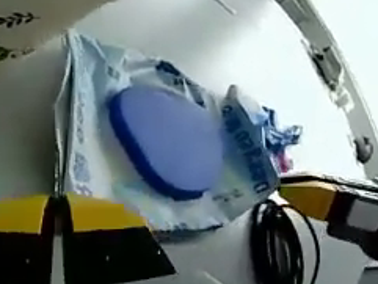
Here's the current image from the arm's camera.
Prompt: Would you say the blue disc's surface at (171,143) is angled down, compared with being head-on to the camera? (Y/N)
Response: N

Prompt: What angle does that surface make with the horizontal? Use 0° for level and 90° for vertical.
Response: 5°

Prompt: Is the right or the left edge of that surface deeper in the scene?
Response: Right

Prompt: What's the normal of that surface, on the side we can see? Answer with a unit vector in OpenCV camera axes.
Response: [0.76, -0.33, -0.56]

